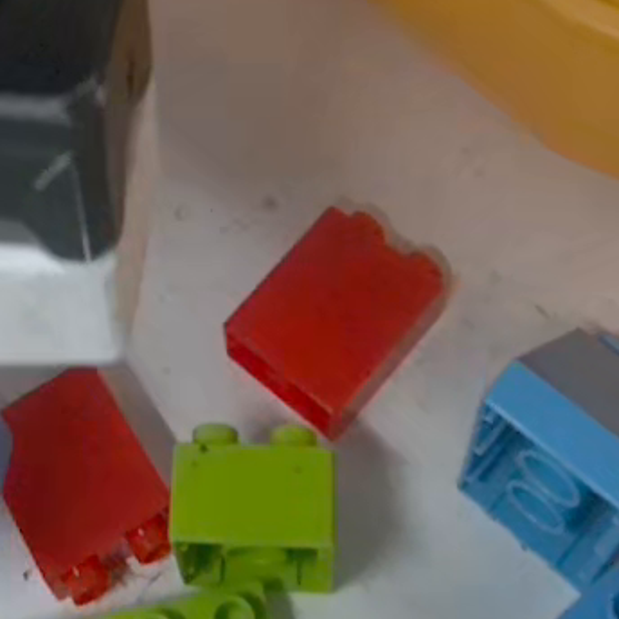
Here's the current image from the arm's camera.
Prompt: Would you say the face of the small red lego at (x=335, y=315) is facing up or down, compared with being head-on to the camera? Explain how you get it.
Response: Normal (right, down, forward): x=0.01, y=-0.45, z=-0.89
Result: Up

